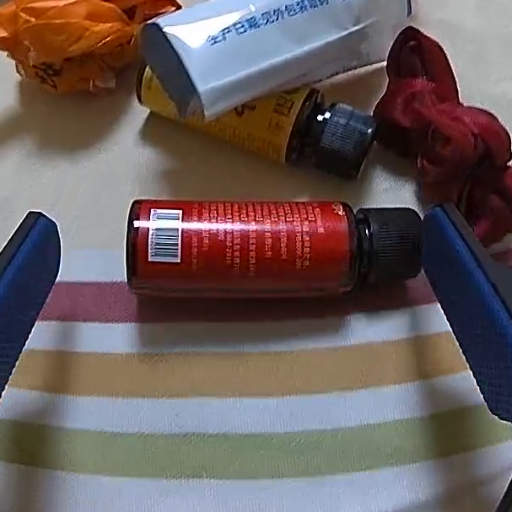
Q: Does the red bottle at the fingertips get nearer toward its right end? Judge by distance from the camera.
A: no
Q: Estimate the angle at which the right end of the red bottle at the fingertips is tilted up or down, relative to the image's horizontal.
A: 0°
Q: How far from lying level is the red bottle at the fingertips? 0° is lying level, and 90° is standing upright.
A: 7°
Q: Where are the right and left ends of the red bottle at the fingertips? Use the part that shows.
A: (422, 246) and (124, 248)
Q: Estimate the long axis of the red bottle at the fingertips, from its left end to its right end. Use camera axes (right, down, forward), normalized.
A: [0.99, 0.00, 0.10]
